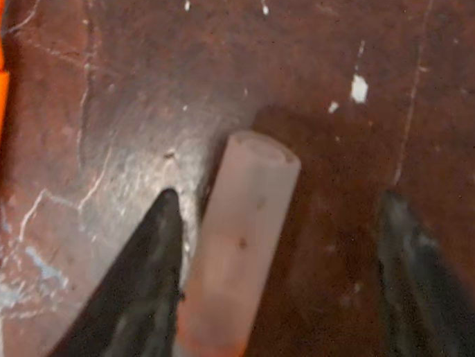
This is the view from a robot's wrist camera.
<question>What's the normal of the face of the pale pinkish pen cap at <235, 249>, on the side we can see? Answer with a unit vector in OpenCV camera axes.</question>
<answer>x=-0.16, y=0.19, z=-0.97</answer>
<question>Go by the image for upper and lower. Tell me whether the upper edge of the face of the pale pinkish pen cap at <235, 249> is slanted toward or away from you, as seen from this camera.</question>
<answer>toward</answer>
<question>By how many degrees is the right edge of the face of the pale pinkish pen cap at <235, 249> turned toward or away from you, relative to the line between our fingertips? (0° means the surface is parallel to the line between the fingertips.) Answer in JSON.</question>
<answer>{"direction": "toward", "degrees": 6}</answer>
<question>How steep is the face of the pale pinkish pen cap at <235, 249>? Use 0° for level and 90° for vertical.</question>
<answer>6°</answer>
